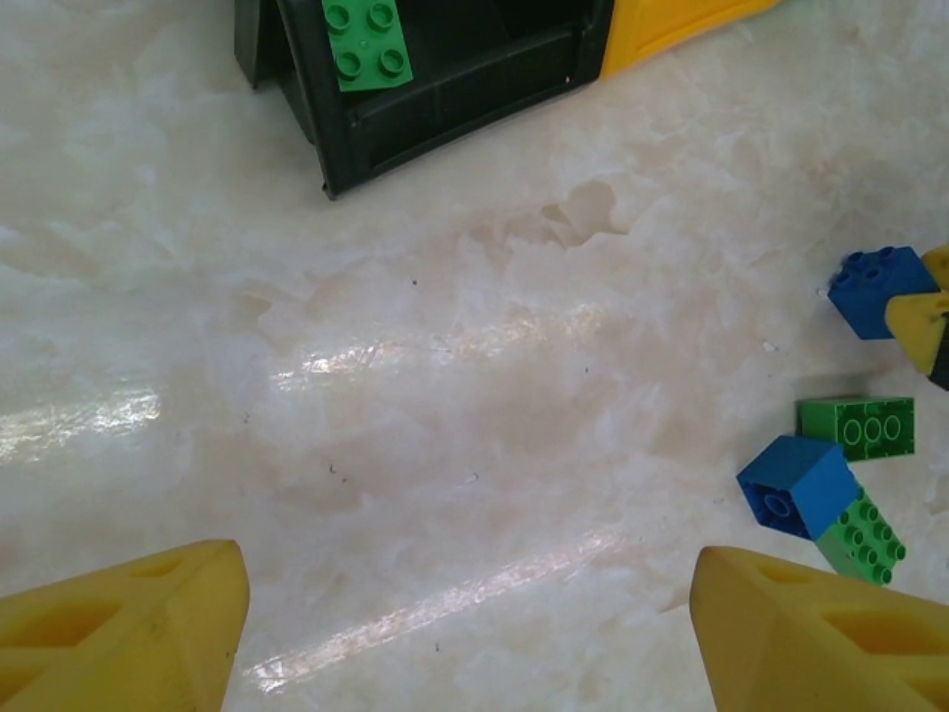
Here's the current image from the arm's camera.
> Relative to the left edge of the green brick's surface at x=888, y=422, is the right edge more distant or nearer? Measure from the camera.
More distant
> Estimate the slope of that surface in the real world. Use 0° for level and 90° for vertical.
6°
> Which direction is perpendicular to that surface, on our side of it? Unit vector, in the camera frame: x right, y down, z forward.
x=0.31, y=0.04, z=-0.95
